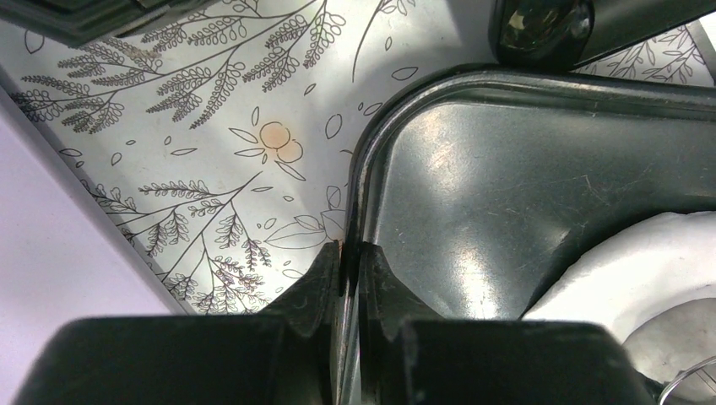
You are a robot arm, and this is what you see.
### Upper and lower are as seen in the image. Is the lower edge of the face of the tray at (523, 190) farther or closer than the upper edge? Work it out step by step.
Normal (right, down, forward): x=0.09, y=0.49, z=-0.87
Result: Farther.

